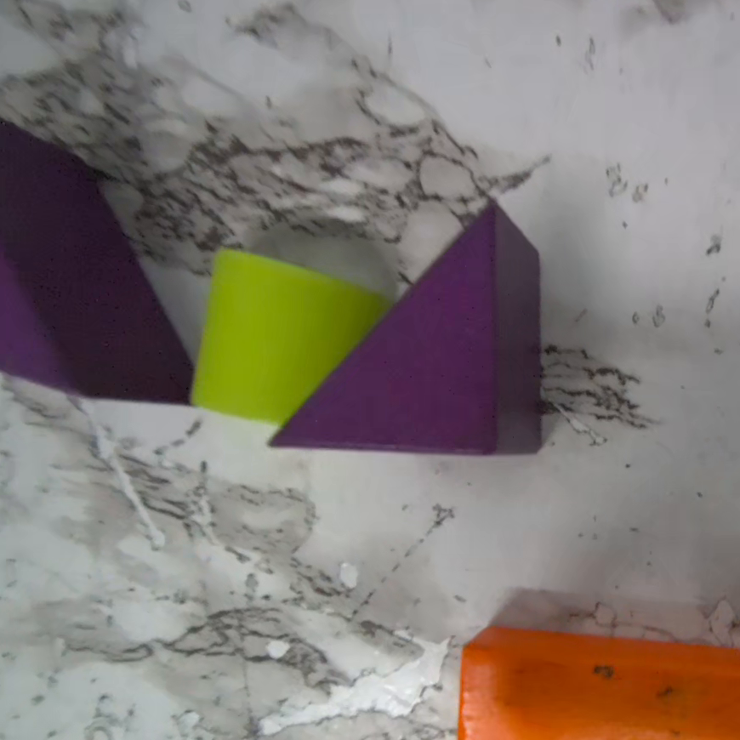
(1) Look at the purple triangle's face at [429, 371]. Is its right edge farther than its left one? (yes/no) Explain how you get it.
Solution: Normal (right, down, forward): [-0.50, -0.13, -0.85]
Result: no
